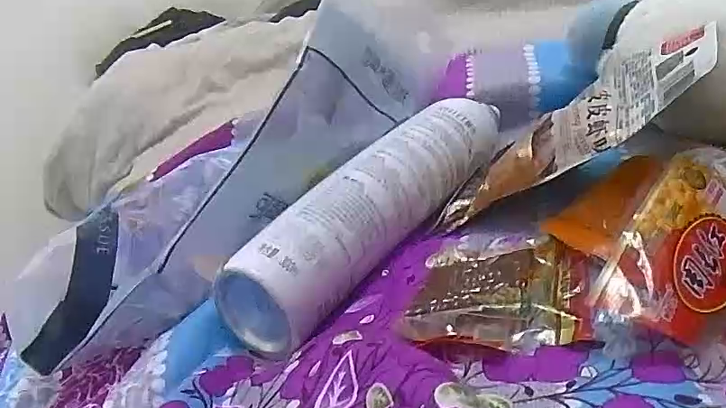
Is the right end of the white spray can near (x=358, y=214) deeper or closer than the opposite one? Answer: Deeper.
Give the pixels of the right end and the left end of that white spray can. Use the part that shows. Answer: (x=495, y=107) and (x=235, y=337)
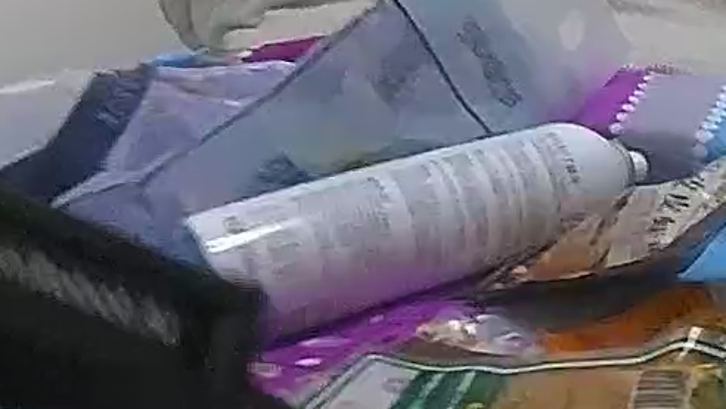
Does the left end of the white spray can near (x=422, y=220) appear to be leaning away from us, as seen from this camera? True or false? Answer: False.
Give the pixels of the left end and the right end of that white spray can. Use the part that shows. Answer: (x=205, y=293) and (x=643, y=156)
